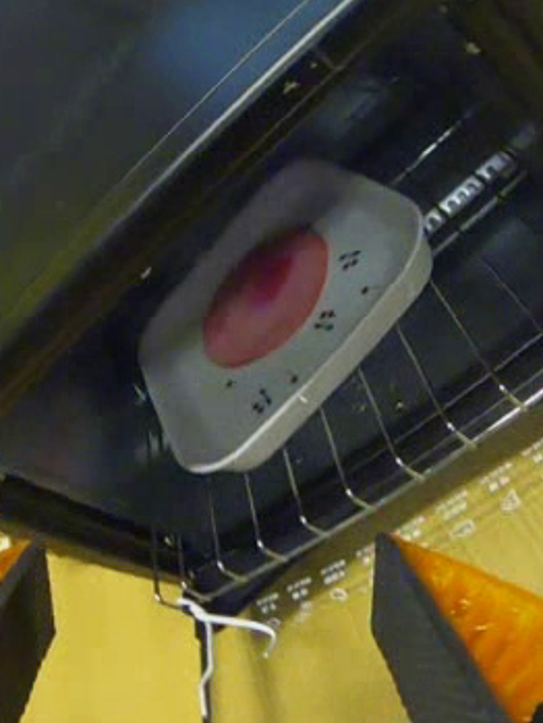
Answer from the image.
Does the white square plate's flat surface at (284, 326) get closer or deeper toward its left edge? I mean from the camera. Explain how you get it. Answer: Normal (right, down, forward): x=-0.63, y=-0.43, z=-0.65
Result: Deeper
